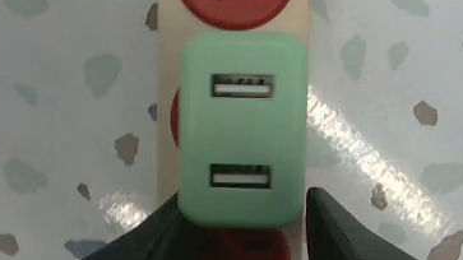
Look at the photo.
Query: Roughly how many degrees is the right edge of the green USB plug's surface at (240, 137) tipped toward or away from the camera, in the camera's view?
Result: toward by 4°
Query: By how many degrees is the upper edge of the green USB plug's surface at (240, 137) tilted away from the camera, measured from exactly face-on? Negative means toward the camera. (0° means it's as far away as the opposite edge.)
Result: -7
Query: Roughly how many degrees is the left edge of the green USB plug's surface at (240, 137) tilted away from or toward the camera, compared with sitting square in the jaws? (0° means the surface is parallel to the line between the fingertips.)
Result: away by 2°
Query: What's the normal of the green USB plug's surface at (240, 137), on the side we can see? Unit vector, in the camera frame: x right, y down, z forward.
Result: (-0.08, 0.11, -0.99)
